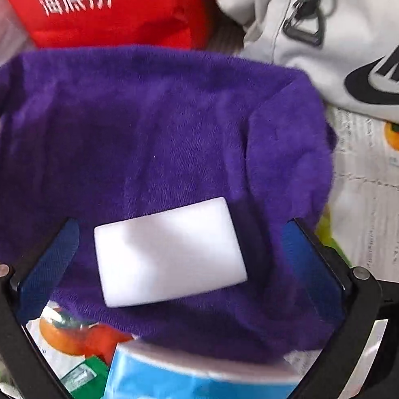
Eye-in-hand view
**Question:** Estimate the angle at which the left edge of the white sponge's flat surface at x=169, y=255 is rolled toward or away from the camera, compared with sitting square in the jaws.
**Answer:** away by 7°

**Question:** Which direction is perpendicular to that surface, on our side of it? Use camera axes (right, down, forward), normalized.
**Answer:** x=-0.06, y=-0.28, z=-0.96

